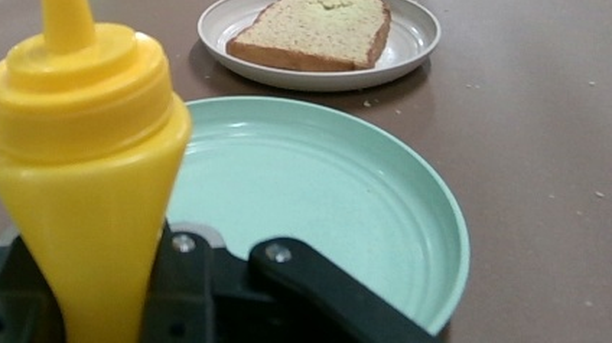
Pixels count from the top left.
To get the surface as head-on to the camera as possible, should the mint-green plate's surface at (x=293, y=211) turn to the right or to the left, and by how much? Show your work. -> Normal (right, down, forward): (0.01, -0.78, -0.63)
Result: 0 deg
